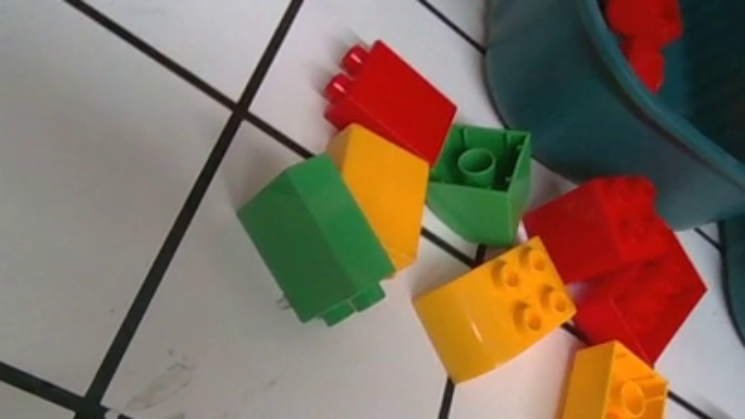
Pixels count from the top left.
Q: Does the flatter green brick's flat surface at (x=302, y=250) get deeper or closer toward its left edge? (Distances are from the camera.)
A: deeper
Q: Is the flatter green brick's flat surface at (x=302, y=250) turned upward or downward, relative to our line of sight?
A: downward
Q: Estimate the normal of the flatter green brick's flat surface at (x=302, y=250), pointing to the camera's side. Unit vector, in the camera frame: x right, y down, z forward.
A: (-0.64, 0.34, -0.69)
